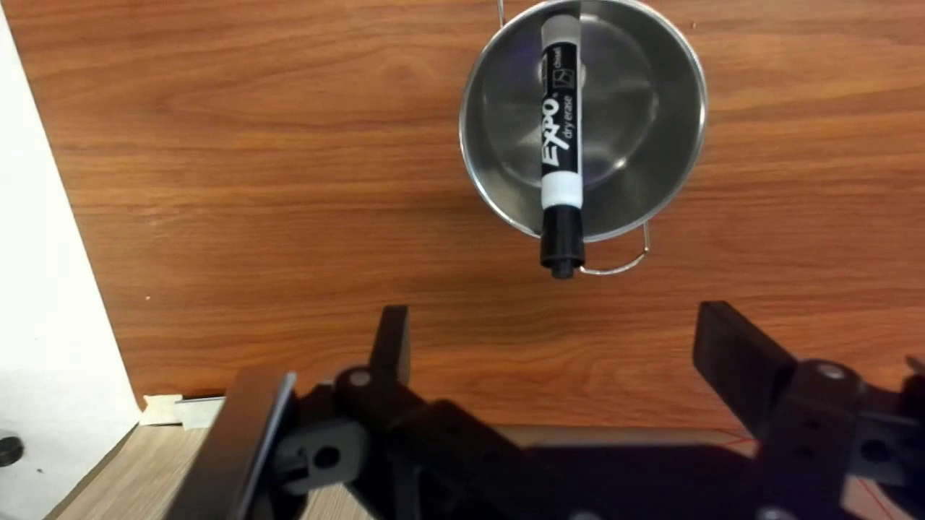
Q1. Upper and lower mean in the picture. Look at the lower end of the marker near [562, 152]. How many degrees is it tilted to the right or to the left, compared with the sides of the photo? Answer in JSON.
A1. {"direction": "none", "degrees": 0}

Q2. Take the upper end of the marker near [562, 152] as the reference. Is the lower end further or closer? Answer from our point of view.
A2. closer

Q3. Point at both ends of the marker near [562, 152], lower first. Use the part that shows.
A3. [562, 278] and [562, 13]

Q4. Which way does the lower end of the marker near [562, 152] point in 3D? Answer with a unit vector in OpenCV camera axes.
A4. (-0.06, 0.94, -0.33)

